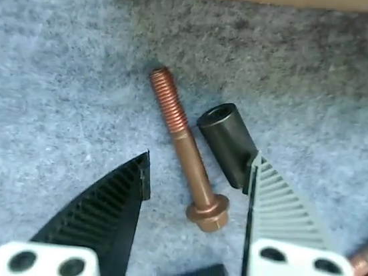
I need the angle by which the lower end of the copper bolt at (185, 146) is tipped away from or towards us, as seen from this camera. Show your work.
Ends: lower (216, 230); upper (157, 69)
Axis, upper to lower (right, down, forward): x=0.32, y=0.89, z=0.33
Result: Away by 23°.

